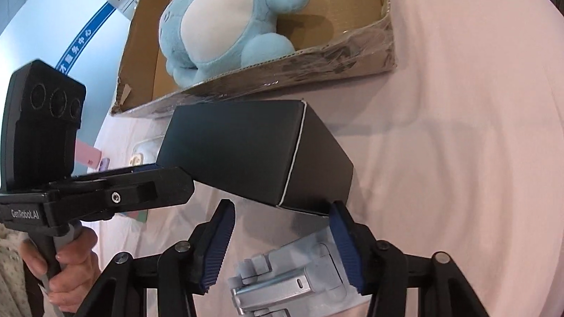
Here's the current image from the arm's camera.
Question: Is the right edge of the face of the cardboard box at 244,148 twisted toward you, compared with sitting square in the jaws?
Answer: yep

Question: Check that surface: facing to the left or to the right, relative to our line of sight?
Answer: left

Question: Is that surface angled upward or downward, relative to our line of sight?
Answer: up

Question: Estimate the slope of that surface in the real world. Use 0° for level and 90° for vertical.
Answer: 5 degrees

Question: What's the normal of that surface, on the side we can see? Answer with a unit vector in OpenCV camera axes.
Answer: x=-0.46, y=-0.28, z=-0.84

